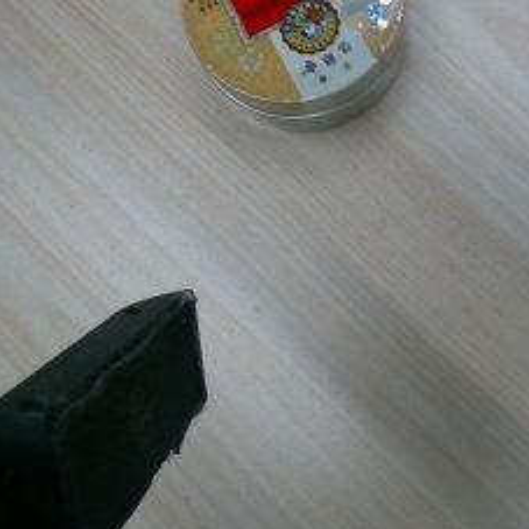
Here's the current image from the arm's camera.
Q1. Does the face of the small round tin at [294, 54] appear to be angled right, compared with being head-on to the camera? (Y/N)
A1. N

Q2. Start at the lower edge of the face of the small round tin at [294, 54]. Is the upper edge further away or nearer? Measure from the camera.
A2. Further away

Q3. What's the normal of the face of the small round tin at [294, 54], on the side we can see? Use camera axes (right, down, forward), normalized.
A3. (-0.29, -0.13, -0.95)

